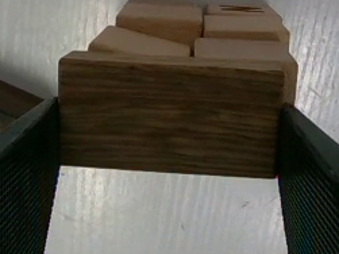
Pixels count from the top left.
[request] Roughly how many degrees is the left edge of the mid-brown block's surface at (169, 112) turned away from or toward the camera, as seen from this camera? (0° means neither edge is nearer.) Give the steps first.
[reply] Normal (right, down, forward): [-0.03, 0.33, -0.94]
Result: 2° away
